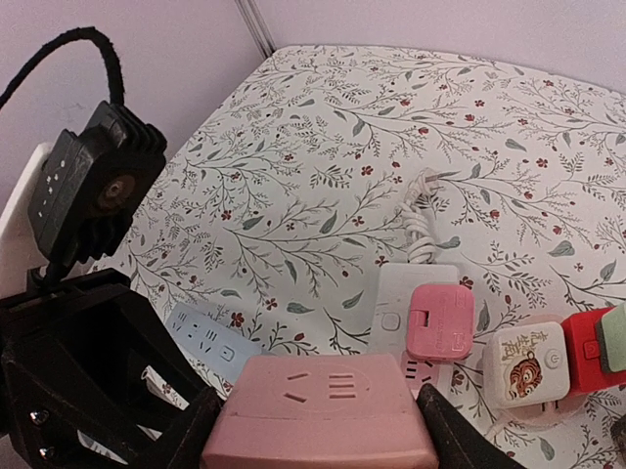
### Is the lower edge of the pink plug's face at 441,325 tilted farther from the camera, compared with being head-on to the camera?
no

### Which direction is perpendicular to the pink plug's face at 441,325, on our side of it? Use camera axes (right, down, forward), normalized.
x=-0.37, y=-0.52, z=-0.77

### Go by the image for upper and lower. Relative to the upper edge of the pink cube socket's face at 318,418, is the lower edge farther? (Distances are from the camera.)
no

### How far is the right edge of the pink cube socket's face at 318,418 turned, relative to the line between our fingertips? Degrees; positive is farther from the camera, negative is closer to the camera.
0

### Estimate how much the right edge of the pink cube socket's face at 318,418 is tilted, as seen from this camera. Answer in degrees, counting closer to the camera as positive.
2

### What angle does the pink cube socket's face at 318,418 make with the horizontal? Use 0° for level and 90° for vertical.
54°

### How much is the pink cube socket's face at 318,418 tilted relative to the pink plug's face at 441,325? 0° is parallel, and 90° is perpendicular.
53°

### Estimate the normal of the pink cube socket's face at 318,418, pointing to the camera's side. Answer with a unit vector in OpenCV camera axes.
x=-0.02, y=-1.00, z=-0.09

